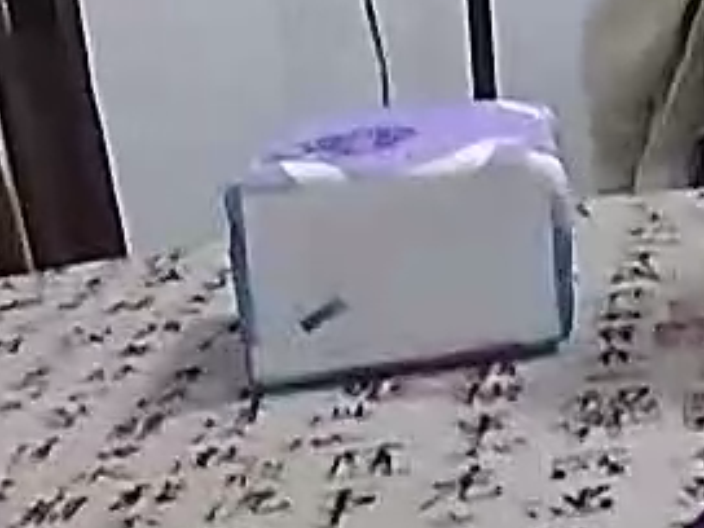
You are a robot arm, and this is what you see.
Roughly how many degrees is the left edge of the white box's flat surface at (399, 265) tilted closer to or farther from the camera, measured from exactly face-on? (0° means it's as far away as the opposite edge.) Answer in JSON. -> {"direction": "farther", "degrees": 4}
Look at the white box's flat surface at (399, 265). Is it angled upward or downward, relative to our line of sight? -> Down.
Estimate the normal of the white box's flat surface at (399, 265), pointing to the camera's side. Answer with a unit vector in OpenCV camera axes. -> x=-0.09, y=0.19, z=-0.98
